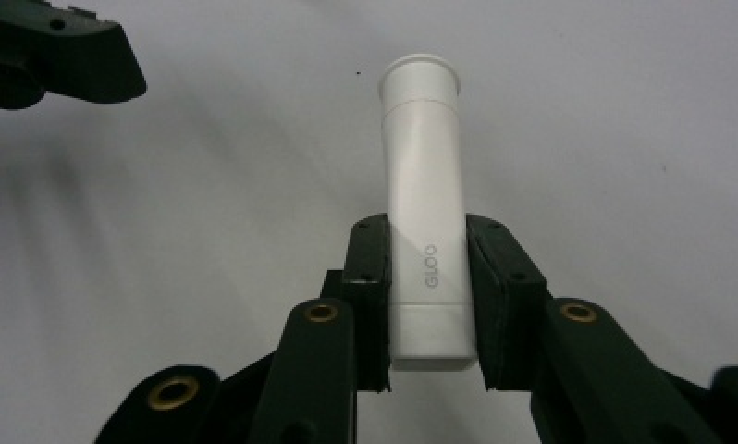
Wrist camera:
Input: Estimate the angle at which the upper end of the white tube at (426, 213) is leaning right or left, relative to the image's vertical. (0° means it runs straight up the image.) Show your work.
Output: Ends: upper (414, 54); lower (438, 370)
Result: left by 4°
